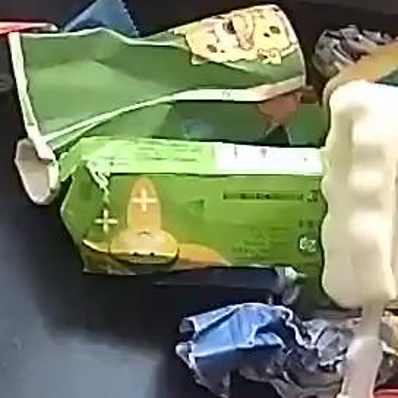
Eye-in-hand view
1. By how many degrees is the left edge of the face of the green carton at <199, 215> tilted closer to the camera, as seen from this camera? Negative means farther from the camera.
6
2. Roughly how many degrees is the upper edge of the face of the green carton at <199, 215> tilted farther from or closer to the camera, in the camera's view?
1 degree closer
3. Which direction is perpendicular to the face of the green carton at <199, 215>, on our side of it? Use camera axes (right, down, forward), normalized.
(0.10, 0.00, -1.00)
